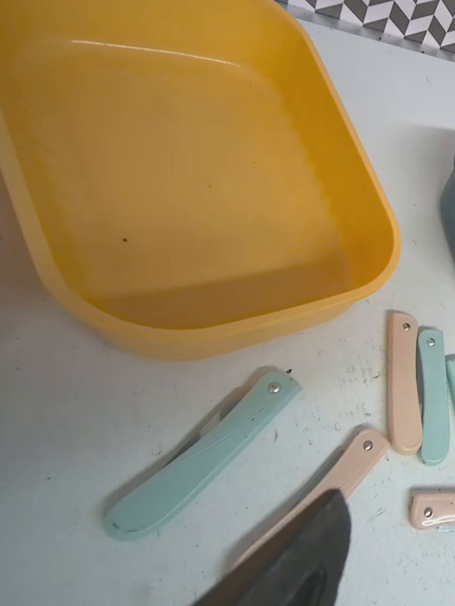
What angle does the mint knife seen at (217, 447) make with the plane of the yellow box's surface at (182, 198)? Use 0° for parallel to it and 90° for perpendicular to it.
1°

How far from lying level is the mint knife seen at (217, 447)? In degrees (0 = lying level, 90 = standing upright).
1°

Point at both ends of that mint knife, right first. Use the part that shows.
(291, 375) and (118, 541)

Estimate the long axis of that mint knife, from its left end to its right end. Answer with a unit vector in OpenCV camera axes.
(0.76, -0.60, 0.26)

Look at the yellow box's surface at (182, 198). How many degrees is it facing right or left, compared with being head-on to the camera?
0°

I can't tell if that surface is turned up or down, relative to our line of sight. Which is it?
up

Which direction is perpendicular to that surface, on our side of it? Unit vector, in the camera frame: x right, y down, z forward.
(0.03, -0.35, -0.94)

